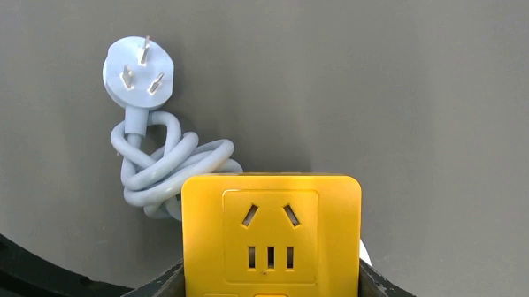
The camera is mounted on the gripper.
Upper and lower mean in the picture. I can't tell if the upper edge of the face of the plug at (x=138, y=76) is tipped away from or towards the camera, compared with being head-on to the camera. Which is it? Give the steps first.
Normal (right, down, forward): [0.25, -0.23, -0.94]
Result: Away.
